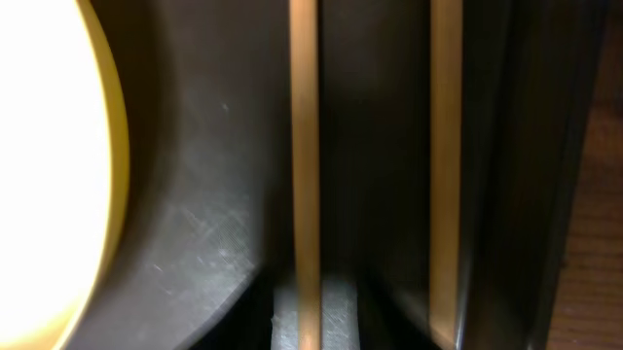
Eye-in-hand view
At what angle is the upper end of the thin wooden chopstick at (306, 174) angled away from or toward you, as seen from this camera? toward by 11 deg
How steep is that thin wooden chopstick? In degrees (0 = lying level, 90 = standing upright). 0 deg
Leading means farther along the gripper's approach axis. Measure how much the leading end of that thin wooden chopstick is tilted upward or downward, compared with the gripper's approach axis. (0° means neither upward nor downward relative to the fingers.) up by 74 deg
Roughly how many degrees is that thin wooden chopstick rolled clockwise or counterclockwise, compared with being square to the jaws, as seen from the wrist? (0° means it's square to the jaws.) CCW by 2 deg
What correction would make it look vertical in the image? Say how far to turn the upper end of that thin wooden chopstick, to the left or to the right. turn it right by 1 deg
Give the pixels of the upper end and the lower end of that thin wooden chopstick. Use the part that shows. (302, 0) and (309, 349)
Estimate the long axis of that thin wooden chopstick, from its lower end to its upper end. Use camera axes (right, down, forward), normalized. x=-0.02, y=-0.99, z=-0.15
